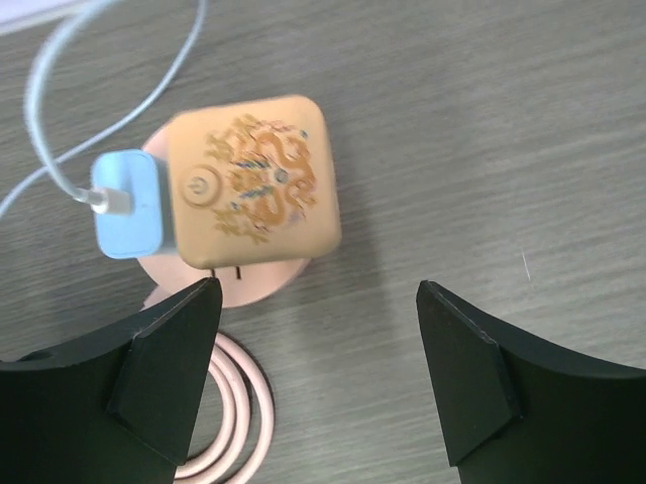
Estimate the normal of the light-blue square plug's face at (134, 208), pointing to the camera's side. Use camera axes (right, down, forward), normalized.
x=-0.10, y=0.01, z=-1.00
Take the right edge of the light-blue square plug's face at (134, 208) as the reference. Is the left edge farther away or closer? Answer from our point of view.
farther away
